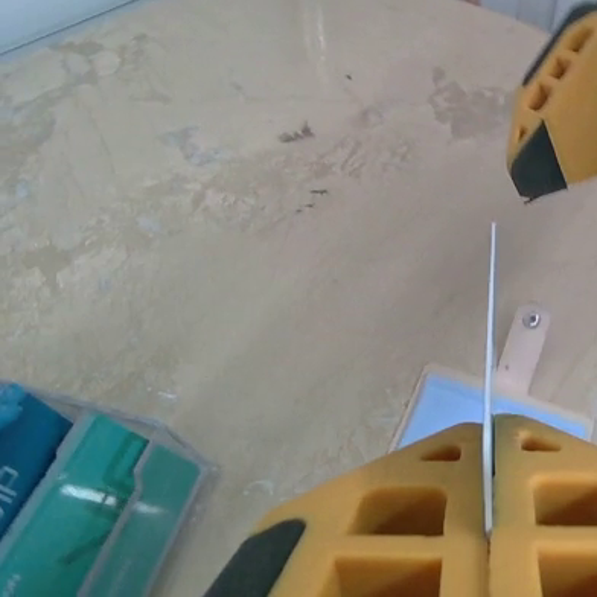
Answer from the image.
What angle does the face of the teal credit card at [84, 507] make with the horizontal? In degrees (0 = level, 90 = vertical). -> 48°
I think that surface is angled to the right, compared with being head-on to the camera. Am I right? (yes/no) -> yes
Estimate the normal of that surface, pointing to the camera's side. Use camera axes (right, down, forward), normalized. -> x=0.63, y=-0.26, z=-0.74
